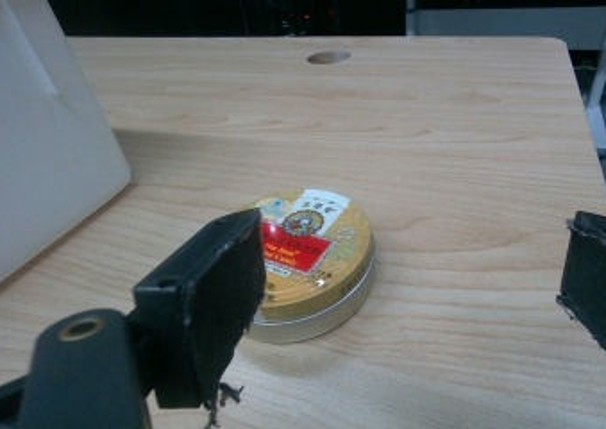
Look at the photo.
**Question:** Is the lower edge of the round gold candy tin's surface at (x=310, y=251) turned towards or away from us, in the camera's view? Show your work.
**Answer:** Normal (right, down, forward): (-0.17, -0.77, -0.61)
Result: Towards.

